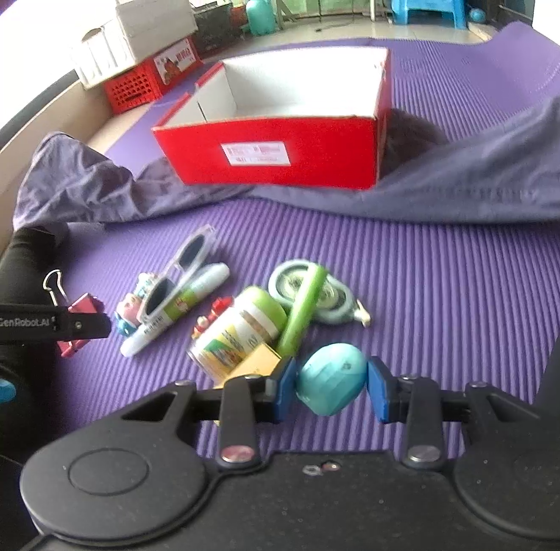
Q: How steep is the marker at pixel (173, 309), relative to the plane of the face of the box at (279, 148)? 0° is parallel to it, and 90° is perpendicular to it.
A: 58°.
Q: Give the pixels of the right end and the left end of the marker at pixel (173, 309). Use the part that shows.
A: (225, 264) and (124, 357)
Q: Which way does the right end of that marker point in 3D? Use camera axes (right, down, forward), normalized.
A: (0.74, -0.63, 0.21)
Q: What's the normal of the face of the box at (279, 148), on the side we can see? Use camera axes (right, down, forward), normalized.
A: (-0.28, 0.88, -0.39)
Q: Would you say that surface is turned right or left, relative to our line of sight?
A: Left.
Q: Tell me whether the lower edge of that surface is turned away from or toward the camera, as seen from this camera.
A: Away.
